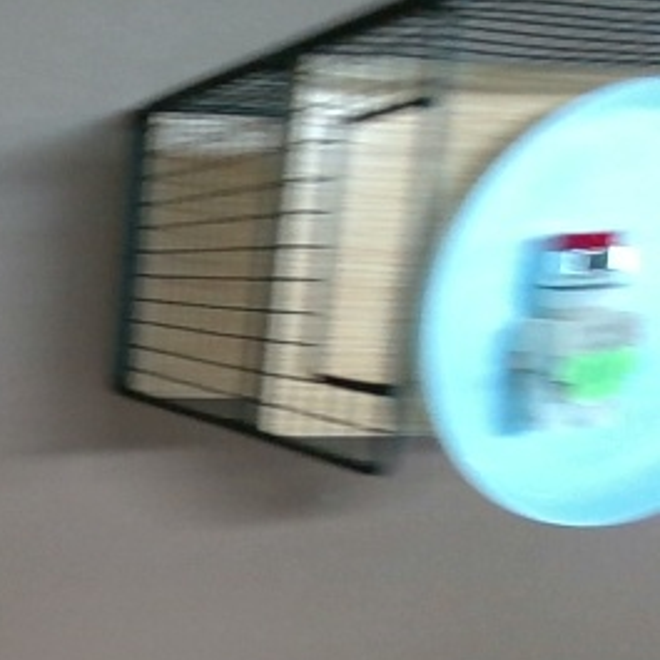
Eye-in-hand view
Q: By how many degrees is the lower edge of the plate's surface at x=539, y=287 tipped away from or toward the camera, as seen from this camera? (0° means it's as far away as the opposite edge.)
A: 7° away.
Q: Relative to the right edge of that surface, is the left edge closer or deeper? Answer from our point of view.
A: Closer.
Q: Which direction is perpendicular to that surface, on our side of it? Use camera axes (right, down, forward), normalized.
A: [0.50, 0.11, -0.86]
